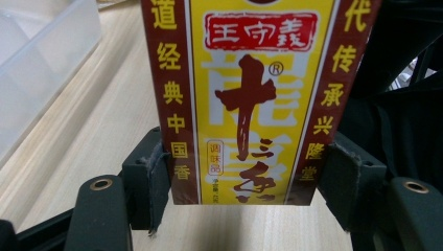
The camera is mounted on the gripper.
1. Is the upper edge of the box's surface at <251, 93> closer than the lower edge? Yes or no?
Yes.
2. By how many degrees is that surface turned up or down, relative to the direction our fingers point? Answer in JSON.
{"direction": "down", "degrees": 17}
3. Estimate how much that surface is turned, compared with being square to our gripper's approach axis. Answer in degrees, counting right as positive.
0
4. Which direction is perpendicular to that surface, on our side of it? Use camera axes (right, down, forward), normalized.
[-0.01, 0.57, -0.82]
